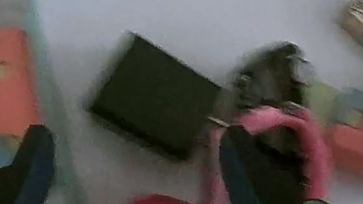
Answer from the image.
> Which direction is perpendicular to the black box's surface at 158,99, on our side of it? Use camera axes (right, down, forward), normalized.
[0.22, -0.21, -0.95]
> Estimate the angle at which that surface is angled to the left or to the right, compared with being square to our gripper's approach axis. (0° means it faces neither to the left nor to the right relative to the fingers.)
Right by 7 degrees.
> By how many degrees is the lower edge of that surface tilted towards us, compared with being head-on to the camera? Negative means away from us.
12
